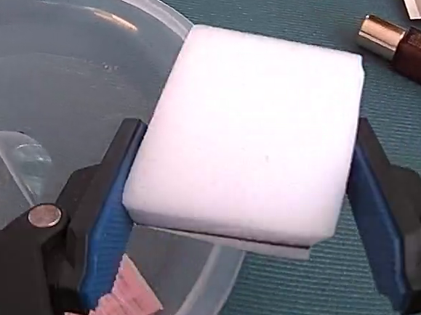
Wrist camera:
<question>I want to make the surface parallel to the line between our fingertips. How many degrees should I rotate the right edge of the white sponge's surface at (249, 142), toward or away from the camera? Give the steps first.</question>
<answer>Normal (right, down, forward): x=-0.03, y=-0.36, z=-0.93
Line between the fingertips: x=1.00, y=0.01, z=-0.06
Result: Turn it toward the camera by 1°</answer>
